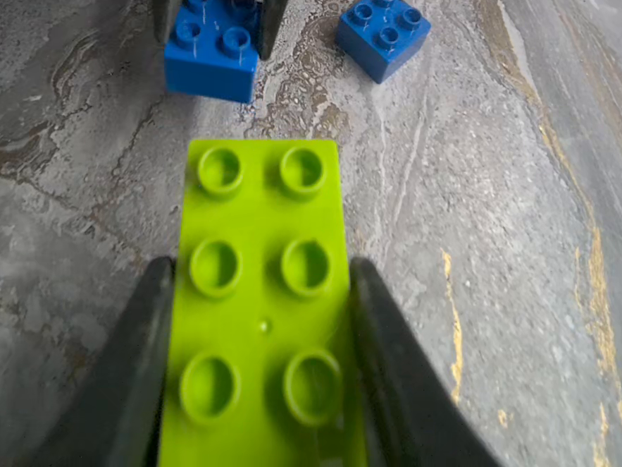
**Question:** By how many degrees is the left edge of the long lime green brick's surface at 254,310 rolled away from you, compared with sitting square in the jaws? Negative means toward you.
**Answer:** 0

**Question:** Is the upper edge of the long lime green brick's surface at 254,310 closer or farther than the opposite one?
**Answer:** Farther

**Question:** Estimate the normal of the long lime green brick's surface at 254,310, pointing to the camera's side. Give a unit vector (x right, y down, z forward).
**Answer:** x=0.07, y=-0.26, z=-0.96

